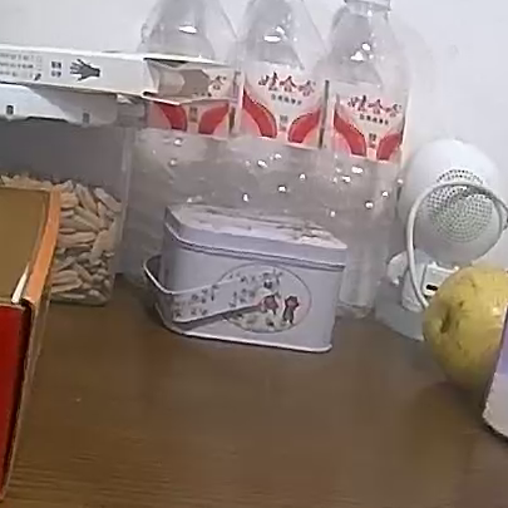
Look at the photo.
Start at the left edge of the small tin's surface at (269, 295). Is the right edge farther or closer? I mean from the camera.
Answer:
Farther.
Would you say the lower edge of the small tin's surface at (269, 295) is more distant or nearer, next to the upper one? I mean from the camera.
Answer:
More distant.
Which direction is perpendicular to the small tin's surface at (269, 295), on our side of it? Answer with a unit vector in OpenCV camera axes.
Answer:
(0.30, 0.19, -0.94)
